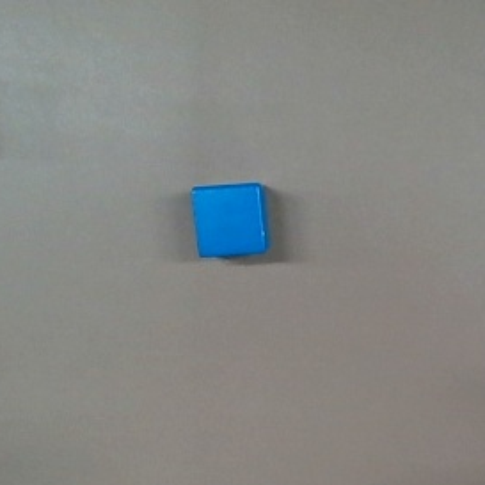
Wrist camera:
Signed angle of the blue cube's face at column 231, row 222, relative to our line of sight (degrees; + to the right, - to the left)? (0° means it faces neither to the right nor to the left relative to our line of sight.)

-11

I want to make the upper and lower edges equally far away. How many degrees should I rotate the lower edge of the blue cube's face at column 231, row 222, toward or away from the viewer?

Turn it toward the viewer by 8°

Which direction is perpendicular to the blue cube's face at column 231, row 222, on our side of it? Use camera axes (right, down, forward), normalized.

[-0.17, 0.16, -0.97]

